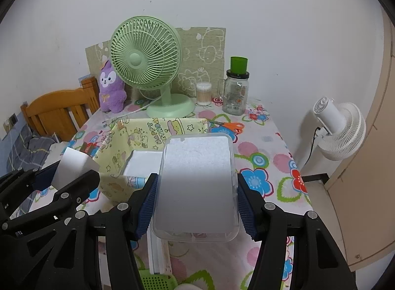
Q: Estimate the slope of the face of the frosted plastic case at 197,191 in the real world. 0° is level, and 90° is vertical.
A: 15°
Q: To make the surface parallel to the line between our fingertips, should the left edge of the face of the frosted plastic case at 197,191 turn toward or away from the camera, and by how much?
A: turn it toward the camera by 8°
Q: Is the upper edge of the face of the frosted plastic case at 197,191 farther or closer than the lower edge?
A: farther
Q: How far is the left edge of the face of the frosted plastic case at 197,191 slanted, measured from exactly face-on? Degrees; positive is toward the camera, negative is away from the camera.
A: -8
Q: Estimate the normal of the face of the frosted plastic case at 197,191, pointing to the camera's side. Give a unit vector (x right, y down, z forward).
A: (-0.13, -0.55, -0.83)
